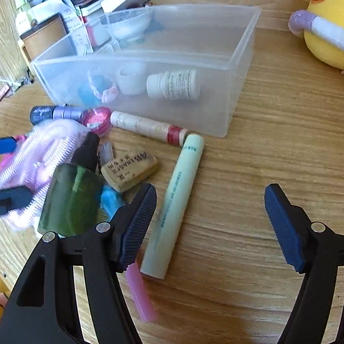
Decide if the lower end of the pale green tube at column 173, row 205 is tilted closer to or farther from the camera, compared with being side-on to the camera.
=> Closer to the camera.
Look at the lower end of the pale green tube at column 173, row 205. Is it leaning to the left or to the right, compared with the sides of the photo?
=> To the left.
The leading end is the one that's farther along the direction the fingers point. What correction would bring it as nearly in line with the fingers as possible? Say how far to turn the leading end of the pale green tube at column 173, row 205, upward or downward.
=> Turn it 38 degrees downward.
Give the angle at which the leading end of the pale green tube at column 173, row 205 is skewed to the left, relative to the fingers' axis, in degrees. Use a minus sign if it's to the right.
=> -18
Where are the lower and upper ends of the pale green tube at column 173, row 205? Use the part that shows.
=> column 150, row 276 and column 198, row 135
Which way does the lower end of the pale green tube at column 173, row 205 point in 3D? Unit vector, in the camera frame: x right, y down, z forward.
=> [-0.34, 0.86, -0.39]
